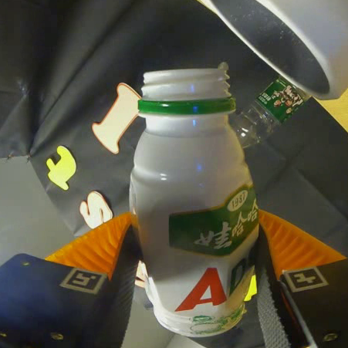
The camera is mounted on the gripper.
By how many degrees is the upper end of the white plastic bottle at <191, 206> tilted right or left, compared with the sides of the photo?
3 degrees left.

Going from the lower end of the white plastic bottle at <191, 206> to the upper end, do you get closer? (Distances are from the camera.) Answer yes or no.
Yes.

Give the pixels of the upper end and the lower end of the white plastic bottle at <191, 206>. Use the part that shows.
<186, 69> and <200, 336>

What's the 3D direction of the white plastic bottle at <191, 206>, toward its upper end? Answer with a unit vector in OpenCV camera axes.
[-0.04, -0.98, -0.22]

